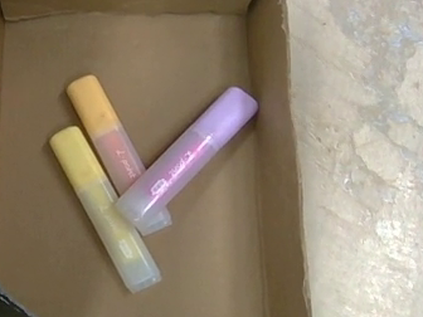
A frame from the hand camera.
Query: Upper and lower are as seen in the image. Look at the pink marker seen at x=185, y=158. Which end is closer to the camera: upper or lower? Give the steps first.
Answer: Ends: upper x=247, y=94; lower x=126, y=218
Axis, lower to upper (right, down, forward): [0.63, -0.72, 0.29]
Result: the lower end
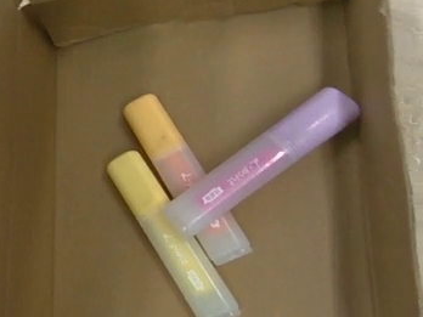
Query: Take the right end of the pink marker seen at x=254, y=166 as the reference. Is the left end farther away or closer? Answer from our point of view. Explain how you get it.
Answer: Ends: left x=175, y=226; right x=347, y=96
Axis, right to left (right, down, forward): [-0.74, 0.65, -0.20]
Result: closer
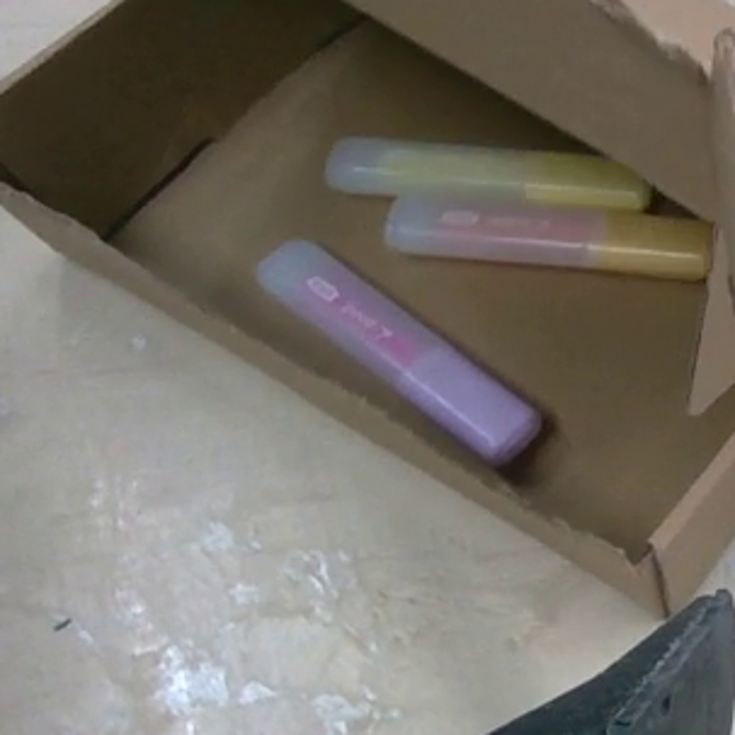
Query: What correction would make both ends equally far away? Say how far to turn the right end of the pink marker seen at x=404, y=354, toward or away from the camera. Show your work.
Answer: Ends: right x=526, y=446; left x=271, y=252
Axis, left to right (right, down, forward): [0.62, 0.53, -0.57]
Result: turn it away from the camera by 35 degrees
